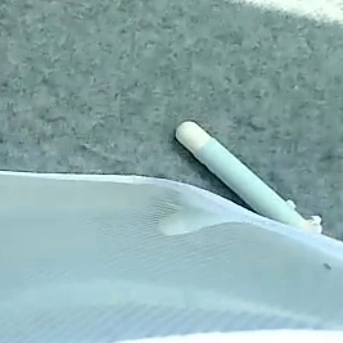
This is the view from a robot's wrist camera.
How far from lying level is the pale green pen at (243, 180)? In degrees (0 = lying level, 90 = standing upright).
1 deg.
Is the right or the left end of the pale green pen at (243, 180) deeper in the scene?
Right.
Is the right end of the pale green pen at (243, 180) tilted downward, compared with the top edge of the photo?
Yes.
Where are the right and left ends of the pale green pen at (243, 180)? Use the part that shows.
(311, 238) and (178, 126)
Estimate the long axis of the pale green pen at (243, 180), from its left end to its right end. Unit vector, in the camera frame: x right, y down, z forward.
[0.73, 0.67, 0.15]
